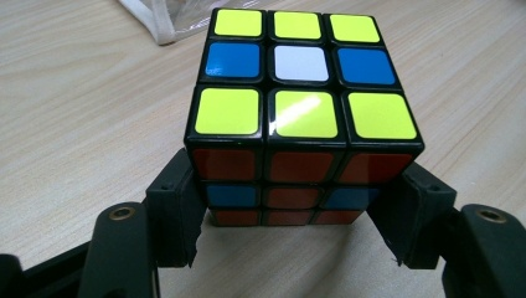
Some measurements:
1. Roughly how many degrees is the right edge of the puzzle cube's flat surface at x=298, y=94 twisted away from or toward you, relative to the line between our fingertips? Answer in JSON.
{"direction": "away", "degrees": 2}
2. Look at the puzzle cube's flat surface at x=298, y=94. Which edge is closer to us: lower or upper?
The lower edge.
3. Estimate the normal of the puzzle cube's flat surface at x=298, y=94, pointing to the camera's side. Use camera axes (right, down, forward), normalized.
[0.04, -0.53, -0.85]
